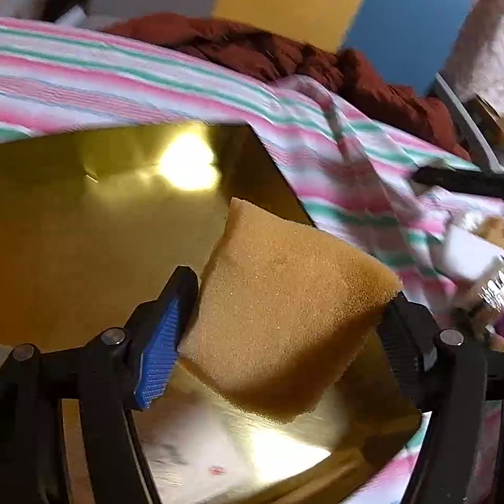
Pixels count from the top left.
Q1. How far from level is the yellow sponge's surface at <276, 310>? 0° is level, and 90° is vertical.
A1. 31°.

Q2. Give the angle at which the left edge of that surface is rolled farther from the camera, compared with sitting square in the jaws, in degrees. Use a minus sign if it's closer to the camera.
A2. 5

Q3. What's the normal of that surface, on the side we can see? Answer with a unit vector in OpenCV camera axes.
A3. [-0.15, -0.26, -0.95]

